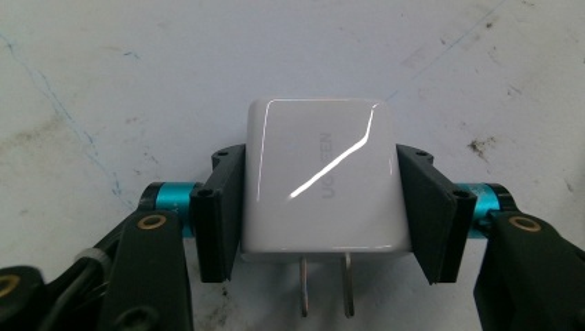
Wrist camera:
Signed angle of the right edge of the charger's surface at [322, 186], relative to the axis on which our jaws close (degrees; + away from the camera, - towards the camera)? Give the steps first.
Normal (right, down, forward): (0.03, -0.35, -0.94)
Line between the fingertips: (1.00, 0.00, 0.00)
Result: 2
